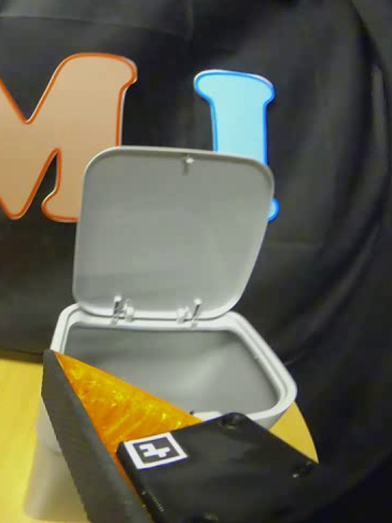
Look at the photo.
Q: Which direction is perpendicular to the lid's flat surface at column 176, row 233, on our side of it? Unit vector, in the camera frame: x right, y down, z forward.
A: x=0.31, y=0.52, z=-0.79
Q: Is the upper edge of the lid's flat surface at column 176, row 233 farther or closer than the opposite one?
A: closer
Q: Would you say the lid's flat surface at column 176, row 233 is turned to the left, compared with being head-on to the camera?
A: no
